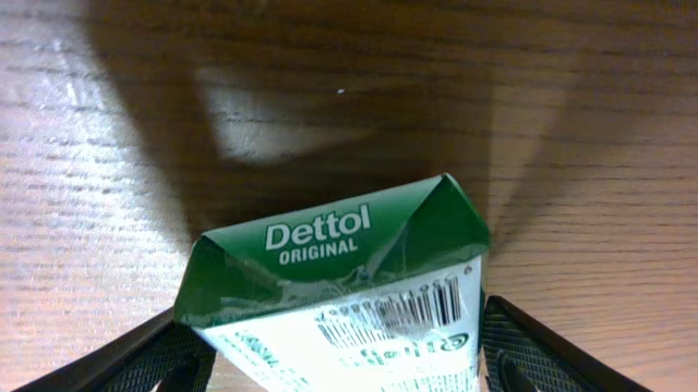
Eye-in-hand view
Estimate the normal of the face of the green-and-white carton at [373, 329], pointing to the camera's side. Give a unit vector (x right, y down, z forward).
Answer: (0.12, 0.65, -0.75)
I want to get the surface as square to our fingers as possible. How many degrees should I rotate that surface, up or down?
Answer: turn it up by 16°
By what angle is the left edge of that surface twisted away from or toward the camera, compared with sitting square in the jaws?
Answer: toward the camera by 7°
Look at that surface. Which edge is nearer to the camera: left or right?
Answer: the left edge
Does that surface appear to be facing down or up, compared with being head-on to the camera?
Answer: down
